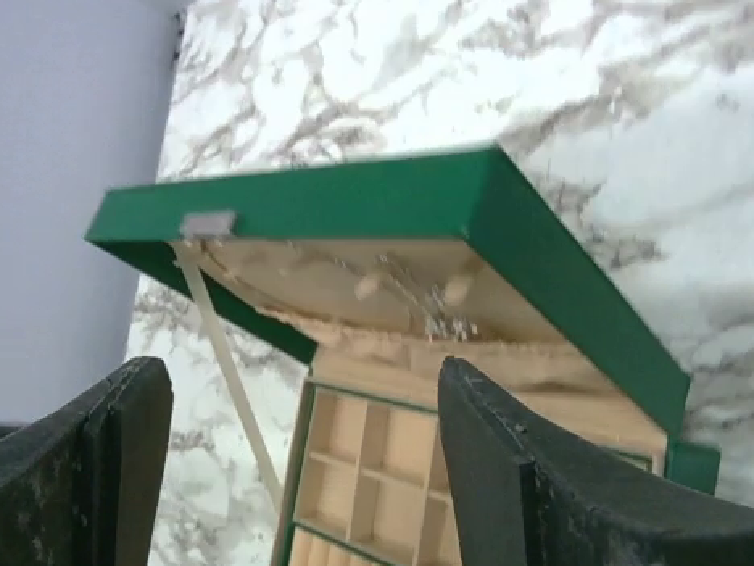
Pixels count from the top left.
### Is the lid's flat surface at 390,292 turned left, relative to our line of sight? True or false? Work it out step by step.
Normal (right, down, forward): [-0.26, 0.94, -0.22]
Result: true

